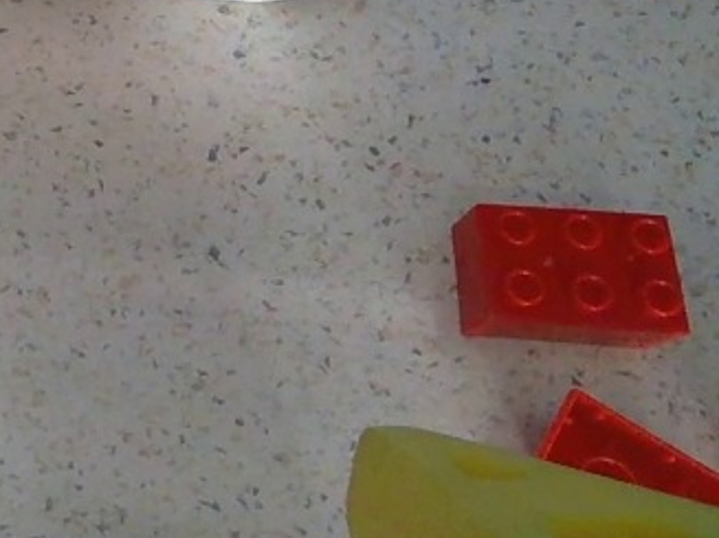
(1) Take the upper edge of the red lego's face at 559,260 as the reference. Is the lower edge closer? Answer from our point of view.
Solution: Yep.
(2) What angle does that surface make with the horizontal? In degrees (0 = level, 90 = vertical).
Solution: 3°.
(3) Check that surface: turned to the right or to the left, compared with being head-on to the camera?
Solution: Right.
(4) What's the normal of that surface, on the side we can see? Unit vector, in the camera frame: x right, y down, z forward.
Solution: x=0.26, y=-0.24, z=-0.94
